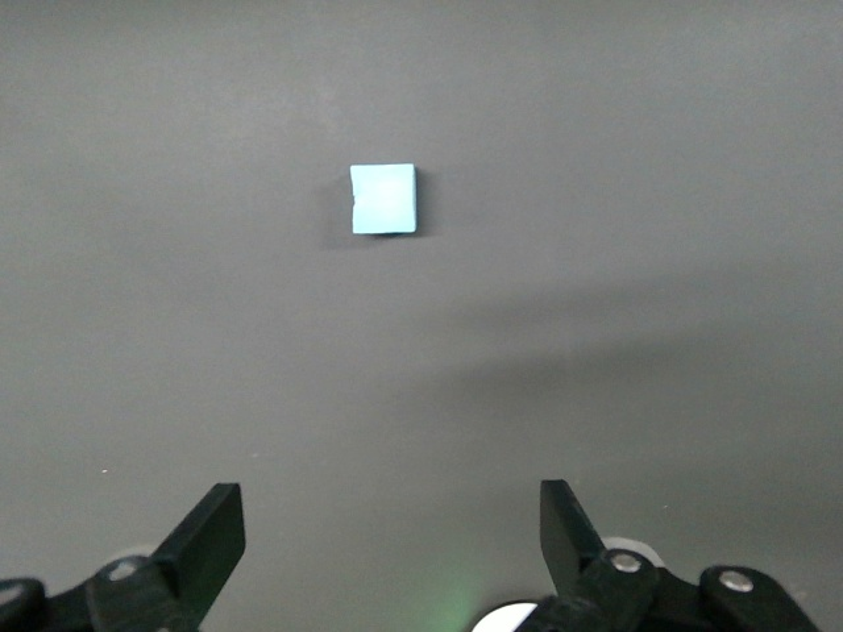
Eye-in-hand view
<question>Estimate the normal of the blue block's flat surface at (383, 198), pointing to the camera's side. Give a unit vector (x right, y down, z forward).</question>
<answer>x=-0.01, y=0.23, z=-0.97</answer>
